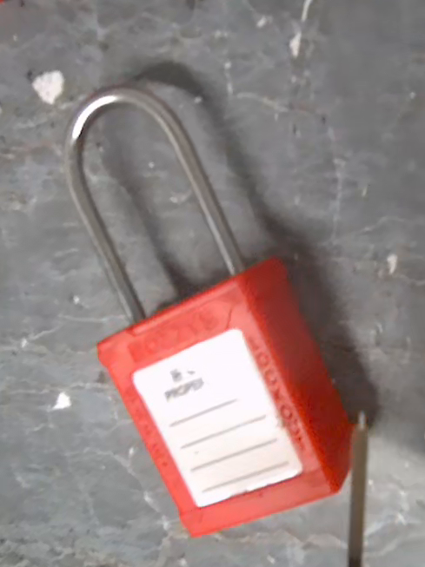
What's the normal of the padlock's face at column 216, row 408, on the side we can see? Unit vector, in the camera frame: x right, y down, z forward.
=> x=-0.44, y=0.22, z=-0.87
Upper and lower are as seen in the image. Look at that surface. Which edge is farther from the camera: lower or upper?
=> The lower edge
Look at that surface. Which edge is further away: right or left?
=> The left edge
